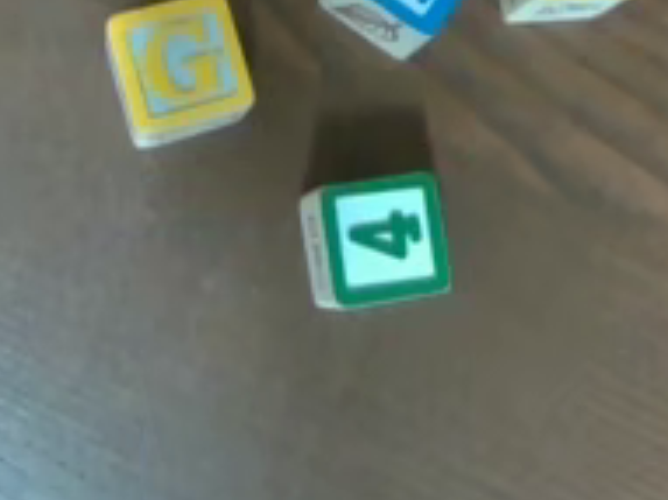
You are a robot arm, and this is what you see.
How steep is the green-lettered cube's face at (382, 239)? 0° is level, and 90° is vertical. 1 deg
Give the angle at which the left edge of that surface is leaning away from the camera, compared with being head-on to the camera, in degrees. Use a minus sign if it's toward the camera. -12
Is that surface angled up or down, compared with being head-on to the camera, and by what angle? 4 deg up
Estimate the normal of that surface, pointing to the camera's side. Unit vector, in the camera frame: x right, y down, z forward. x=0.17, y=-0.05, z=-0.98
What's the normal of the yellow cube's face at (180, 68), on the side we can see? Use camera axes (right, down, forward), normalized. x=0.17, y=-0.03, z=-0.98
